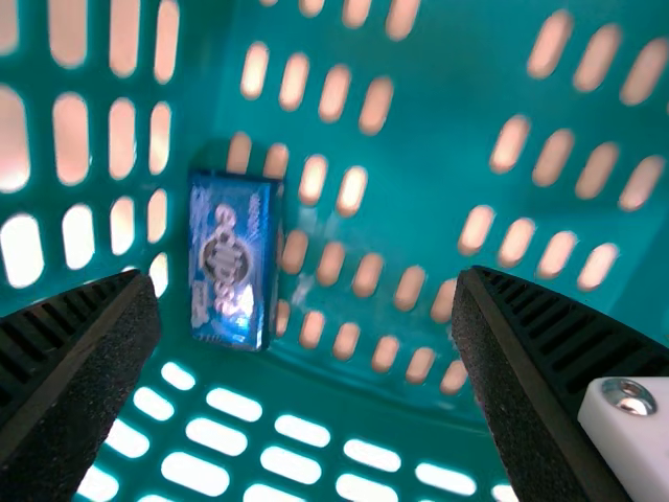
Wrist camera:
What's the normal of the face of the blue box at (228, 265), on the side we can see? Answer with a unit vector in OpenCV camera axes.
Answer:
(-0.14, 0.28, -0.95)
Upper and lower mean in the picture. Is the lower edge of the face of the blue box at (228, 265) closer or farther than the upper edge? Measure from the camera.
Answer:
farther
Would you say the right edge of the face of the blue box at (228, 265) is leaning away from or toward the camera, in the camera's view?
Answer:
toward
